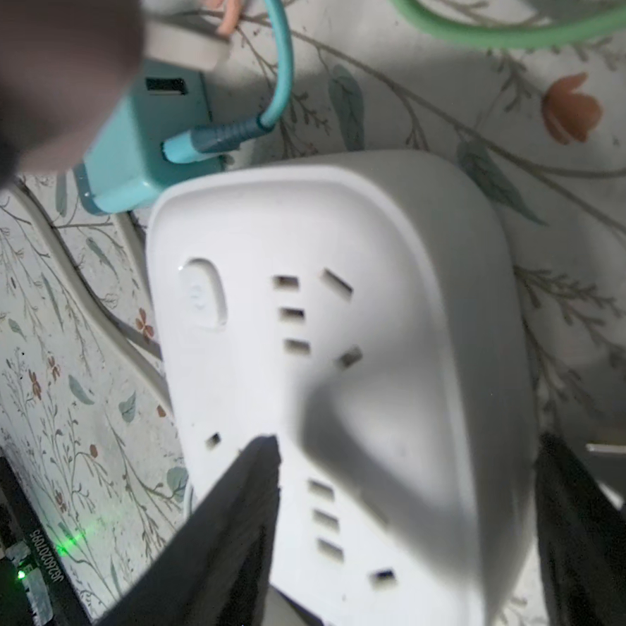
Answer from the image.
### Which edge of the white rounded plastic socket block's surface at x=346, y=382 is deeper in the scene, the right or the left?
left

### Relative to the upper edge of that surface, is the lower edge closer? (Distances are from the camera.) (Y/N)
N

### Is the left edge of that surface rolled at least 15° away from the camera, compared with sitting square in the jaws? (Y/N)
Y

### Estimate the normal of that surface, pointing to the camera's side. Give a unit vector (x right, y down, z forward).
[-0.69, 0.33, -0.64]

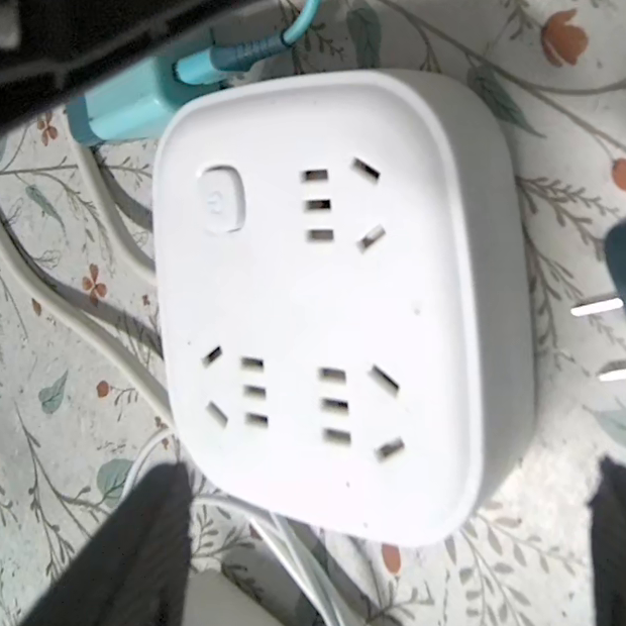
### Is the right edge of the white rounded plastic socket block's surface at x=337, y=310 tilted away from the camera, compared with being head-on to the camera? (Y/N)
N

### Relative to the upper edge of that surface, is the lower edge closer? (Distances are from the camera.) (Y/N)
N

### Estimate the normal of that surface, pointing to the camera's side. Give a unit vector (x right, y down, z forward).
[-0.63, 0.24, -0.74]

